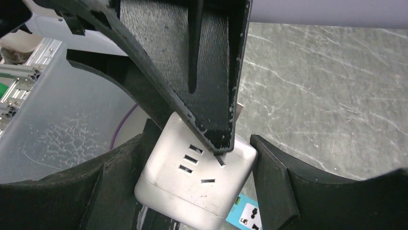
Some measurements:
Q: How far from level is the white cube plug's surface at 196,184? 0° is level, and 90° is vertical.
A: 24 deg
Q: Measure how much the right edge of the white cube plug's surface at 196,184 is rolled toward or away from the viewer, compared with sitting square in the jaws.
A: 3 deg away from the viewer
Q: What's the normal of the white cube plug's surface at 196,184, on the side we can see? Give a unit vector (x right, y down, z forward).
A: (0.02, -0.07, -1.00)
